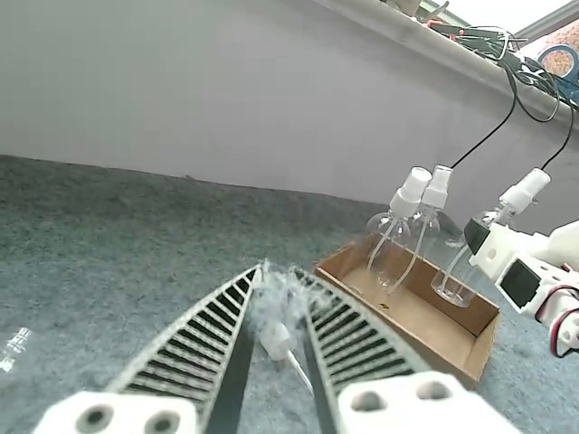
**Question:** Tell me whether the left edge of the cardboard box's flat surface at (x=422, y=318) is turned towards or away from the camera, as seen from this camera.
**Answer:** Towards

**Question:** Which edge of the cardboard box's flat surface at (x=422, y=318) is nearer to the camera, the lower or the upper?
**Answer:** Lower

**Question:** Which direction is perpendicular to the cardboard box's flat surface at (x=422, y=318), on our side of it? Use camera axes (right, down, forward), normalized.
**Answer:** x=0.35, y=-0.82, z=-0.44

